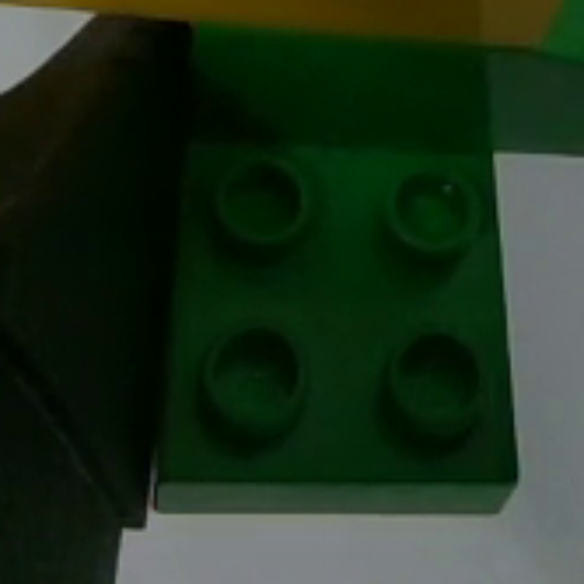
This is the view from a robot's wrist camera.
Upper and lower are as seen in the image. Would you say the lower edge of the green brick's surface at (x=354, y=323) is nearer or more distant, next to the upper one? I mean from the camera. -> Nearer
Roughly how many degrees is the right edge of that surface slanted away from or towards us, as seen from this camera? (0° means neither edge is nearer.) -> 6° away
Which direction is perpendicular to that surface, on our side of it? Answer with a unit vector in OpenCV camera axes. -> x=0.06, y=-0.30, z=-0.95
